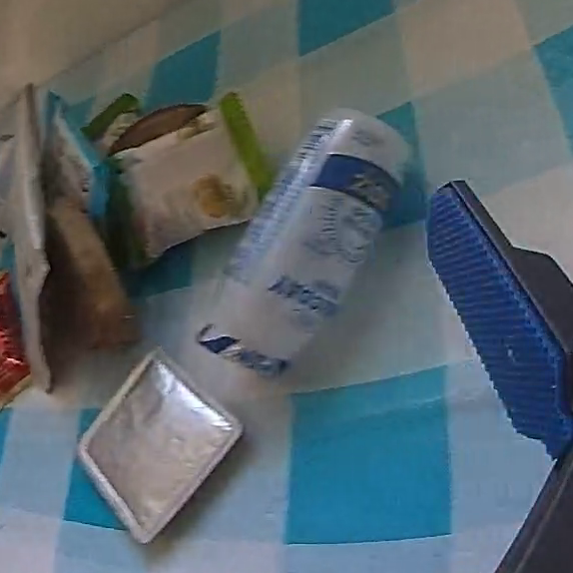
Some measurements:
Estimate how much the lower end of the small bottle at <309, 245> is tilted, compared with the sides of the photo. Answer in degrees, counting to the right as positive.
-31
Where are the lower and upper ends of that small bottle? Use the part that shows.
<233, 366> and <379, 120>
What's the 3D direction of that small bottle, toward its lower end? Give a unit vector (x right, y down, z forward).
[-0.51, 0.86, -0.02]
